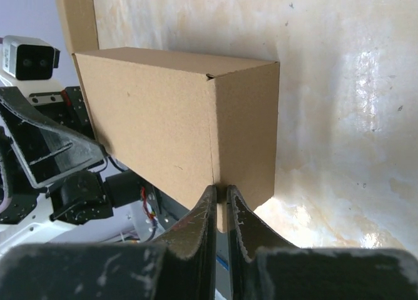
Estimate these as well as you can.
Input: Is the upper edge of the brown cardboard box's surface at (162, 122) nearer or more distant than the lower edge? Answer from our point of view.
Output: Nearer.
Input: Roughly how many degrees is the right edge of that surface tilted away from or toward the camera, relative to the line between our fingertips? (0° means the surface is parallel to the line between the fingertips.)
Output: 45 degrees toward the camera.
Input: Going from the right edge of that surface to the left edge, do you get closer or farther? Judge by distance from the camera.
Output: Farther.
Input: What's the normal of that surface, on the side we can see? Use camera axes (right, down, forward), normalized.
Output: (-0.75, 0.33, -0.57)
